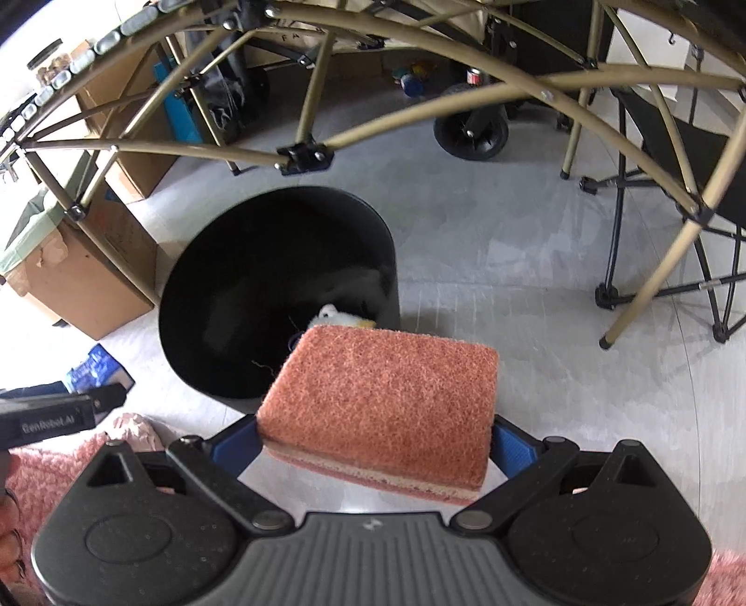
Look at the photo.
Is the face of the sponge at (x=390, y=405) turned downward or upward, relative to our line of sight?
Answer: Up.
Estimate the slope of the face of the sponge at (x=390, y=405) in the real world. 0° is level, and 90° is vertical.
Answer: 21 degrees.
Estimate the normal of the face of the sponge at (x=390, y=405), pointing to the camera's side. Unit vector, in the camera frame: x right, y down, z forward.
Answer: x=-0.06, y=-0.78, z=-0.62
